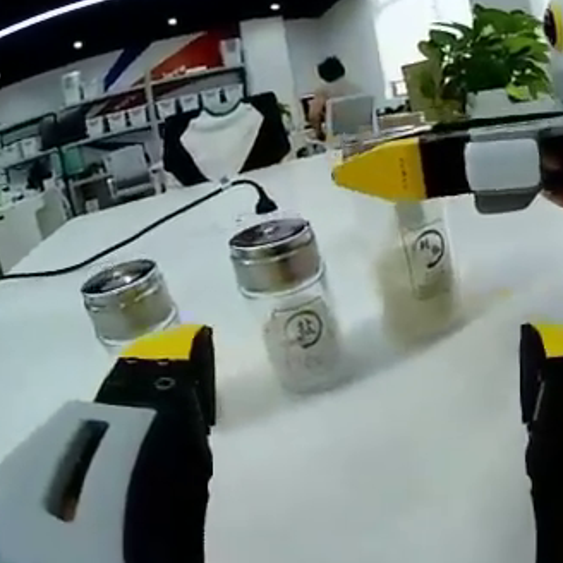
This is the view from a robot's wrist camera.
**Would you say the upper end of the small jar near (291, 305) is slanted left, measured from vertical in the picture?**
Yes.

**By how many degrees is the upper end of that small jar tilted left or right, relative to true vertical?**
0°.

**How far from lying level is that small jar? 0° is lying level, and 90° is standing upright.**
86°.

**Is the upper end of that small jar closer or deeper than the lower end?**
Closer.

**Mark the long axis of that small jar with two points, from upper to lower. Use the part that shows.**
(267, 220) and (320, 389)

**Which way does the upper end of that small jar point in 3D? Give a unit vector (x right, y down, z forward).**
(-0.26, -0.90, -0.36)

